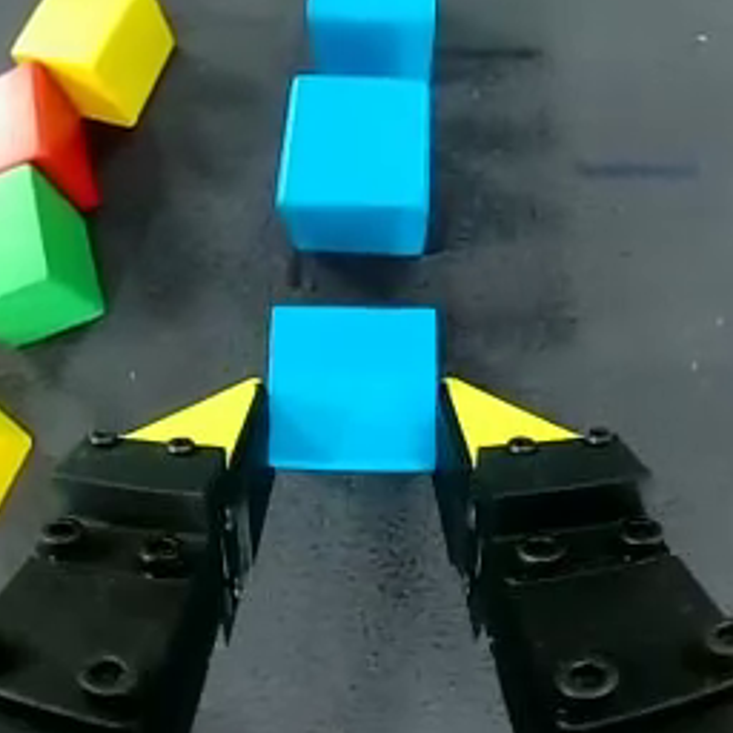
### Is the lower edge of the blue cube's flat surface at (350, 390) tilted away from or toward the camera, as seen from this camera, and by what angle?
toward by 6 deg

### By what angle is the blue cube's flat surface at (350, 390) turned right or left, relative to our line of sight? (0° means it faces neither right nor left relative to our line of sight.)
left by 1 deg

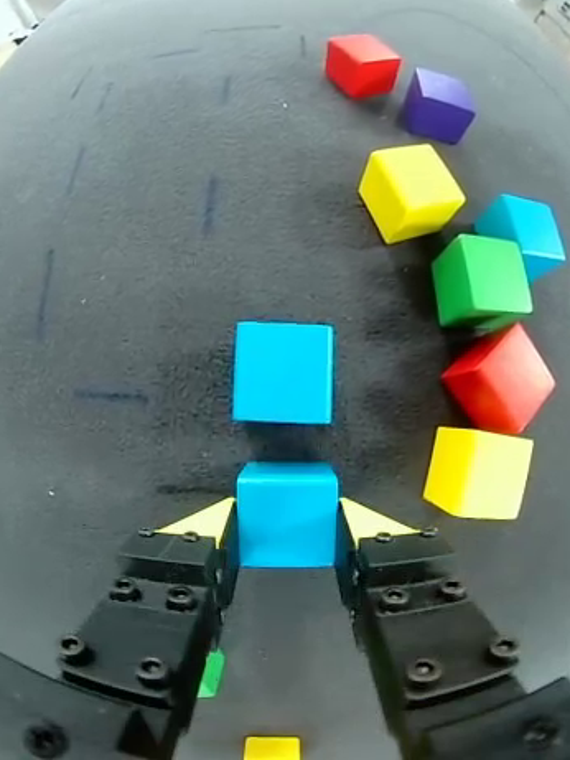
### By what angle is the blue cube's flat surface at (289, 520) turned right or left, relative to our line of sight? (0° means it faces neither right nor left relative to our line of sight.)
right by 1 deg

